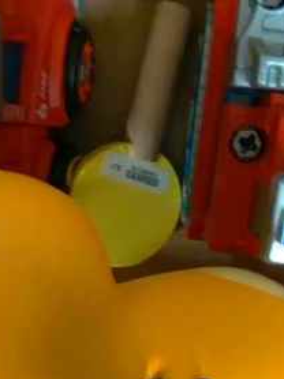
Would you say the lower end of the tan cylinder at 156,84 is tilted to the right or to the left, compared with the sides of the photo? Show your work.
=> Ends: lower 138,158; upper 176,3
Result: left
